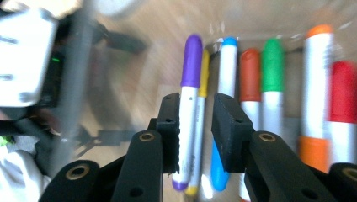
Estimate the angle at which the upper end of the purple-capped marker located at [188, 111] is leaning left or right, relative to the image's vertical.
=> right by 4°
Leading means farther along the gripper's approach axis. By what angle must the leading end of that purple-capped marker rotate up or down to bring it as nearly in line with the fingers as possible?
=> turn it down by 70°
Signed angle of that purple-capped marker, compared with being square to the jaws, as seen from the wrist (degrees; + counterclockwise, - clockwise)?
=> -4
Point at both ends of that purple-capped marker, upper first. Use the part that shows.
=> [193, 34] and [183, 191]
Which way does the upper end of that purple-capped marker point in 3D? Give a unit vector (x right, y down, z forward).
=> [0.07, -1.00, 0.04]
